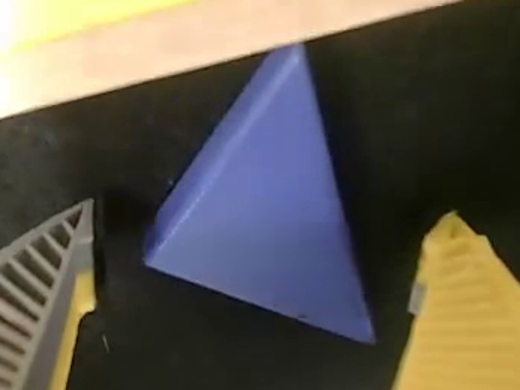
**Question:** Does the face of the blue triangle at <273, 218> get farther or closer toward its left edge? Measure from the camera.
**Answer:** Closer

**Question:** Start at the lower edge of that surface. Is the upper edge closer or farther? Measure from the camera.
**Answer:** Closer

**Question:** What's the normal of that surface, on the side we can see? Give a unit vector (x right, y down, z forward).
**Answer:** [0.10, 0.64, -0.76]

